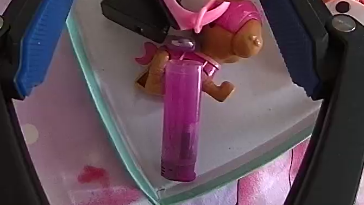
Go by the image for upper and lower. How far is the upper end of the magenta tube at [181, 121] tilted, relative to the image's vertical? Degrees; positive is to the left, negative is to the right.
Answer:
-5
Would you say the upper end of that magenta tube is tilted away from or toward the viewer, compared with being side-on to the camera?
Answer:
toward the viewer
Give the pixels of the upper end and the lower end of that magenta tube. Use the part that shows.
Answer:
[185, 59] and [175, 181]
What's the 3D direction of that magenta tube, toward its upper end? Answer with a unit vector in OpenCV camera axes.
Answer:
(0.06, -0.92, -0.38)
